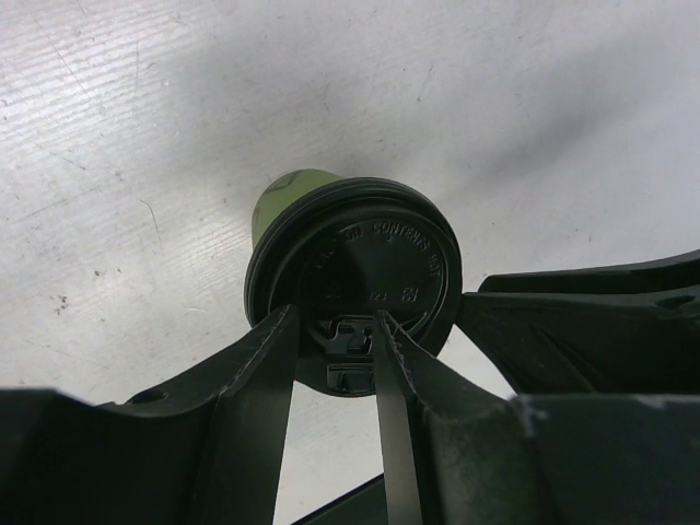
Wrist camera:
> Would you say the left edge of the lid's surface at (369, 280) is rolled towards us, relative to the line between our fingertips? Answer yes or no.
yes
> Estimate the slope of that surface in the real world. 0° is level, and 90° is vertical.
4 degrees
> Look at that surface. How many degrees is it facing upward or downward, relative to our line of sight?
22 degrees downward
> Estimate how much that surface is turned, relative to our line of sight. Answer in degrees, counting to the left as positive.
-21
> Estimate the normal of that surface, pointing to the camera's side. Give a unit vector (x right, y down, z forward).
(0.30, 0.32, -0.90)
